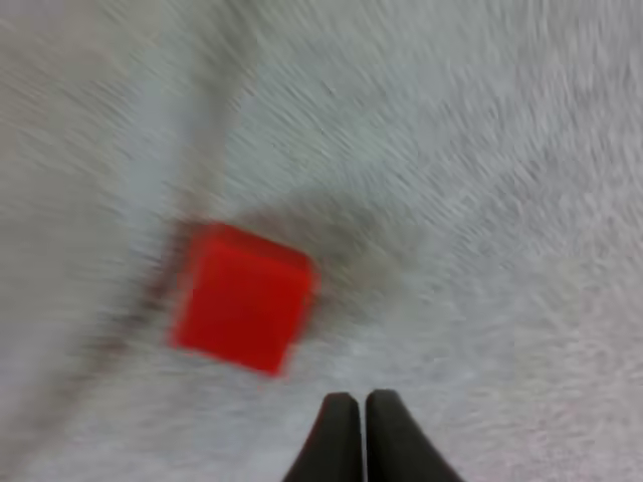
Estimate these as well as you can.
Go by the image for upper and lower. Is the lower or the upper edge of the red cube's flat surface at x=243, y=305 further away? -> Lower
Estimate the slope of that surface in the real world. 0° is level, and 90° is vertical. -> 6 deg
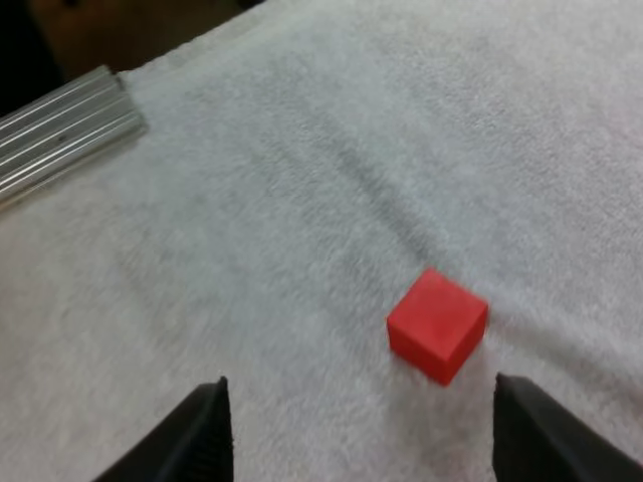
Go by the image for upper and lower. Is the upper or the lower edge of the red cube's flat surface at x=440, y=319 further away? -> Upper
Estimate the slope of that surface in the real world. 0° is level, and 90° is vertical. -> 1 deg
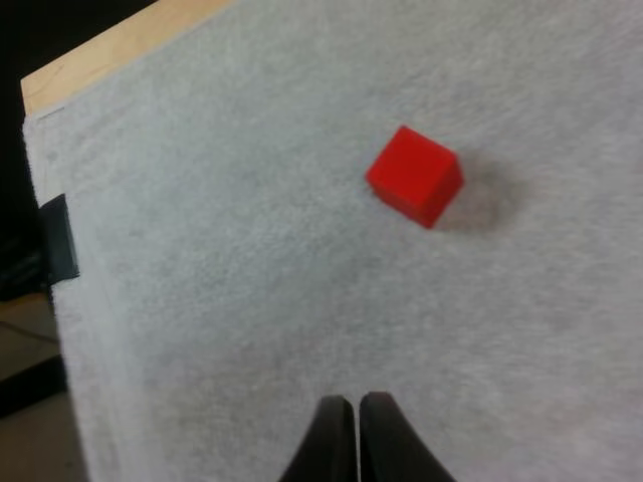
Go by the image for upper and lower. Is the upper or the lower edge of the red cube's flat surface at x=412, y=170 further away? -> Upper
